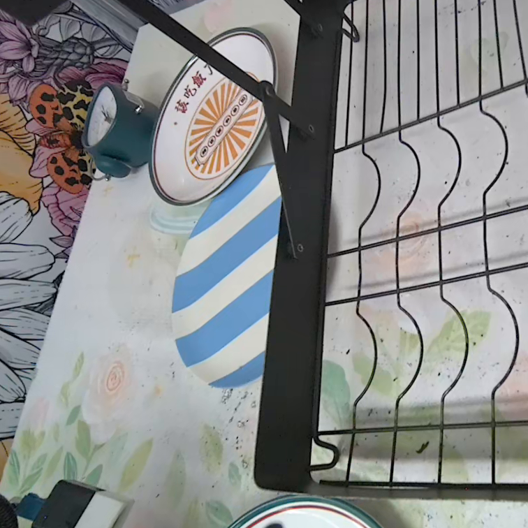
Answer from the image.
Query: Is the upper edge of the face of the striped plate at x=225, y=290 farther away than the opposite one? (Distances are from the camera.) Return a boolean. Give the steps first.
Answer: Normal (right, down, forward): x=-0.71, y=-0.28, z=-0.65
Result: true
